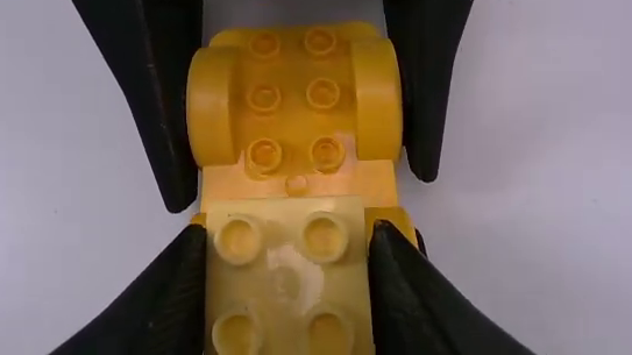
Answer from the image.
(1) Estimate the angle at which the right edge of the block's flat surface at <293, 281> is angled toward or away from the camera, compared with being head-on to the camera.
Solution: 3 degrees toward.
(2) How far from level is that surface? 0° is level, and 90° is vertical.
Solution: 2 degrees.
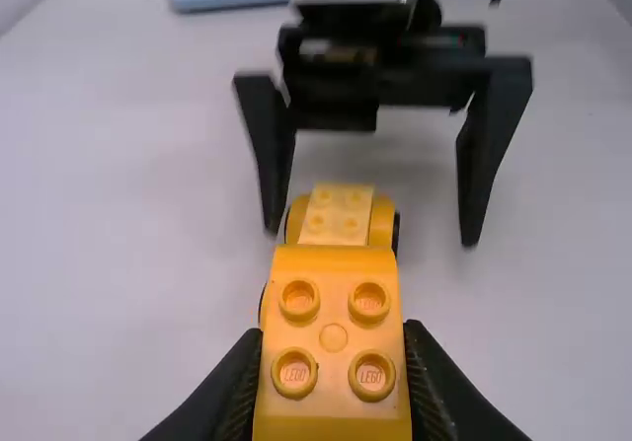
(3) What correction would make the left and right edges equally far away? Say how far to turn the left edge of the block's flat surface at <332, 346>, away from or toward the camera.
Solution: Turn it 3 degrees toward the camera.
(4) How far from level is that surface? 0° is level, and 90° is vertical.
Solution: 3 degrees.
